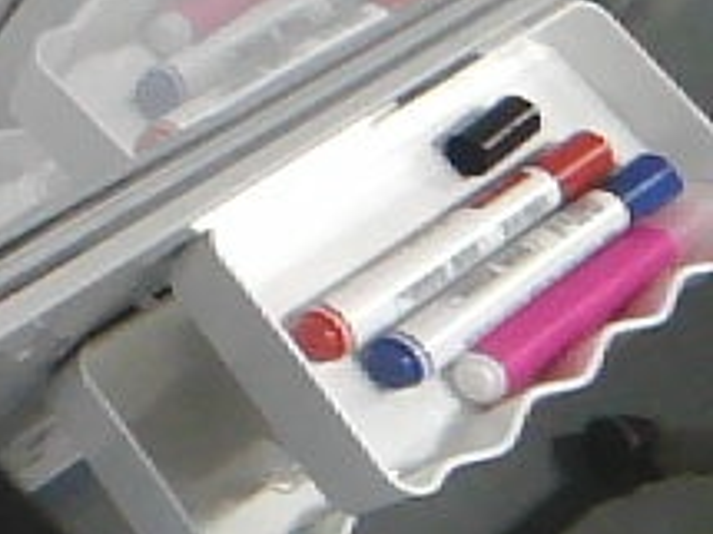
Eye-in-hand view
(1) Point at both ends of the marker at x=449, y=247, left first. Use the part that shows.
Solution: x=299, y=346 and x=607, y=142
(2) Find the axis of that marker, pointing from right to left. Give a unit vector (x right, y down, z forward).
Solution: x=-0.59, y=0.42, z=-0.69
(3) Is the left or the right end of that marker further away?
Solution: Right.
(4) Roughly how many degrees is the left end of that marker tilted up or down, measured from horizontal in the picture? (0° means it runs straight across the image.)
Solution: 33 deg down.
